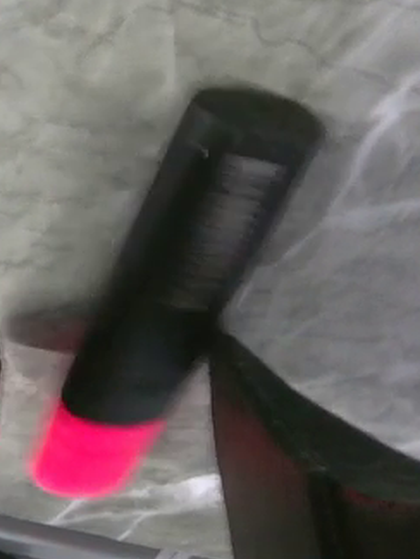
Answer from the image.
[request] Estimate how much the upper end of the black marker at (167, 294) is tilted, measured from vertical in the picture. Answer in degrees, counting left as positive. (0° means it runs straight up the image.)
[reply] -26
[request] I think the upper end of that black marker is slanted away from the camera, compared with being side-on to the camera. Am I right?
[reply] no
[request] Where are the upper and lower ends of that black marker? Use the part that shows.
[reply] (265, 89) and (68, 501)
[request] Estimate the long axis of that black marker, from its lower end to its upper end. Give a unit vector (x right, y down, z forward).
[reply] (0.37, -0.72, -0.58)
